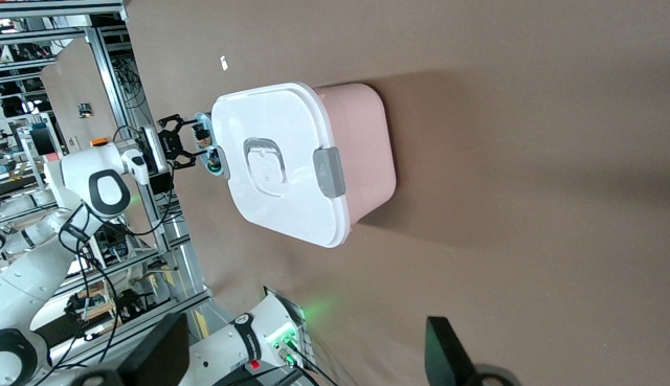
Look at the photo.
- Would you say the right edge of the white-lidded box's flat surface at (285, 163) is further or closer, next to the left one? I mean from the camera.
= Closer.
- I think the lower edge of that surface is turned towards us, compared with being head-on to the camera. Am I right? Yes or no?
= No.
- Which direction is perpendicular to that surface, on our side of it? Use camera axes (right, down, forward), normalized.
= x=-0.75, y=0.33, z=-0.57
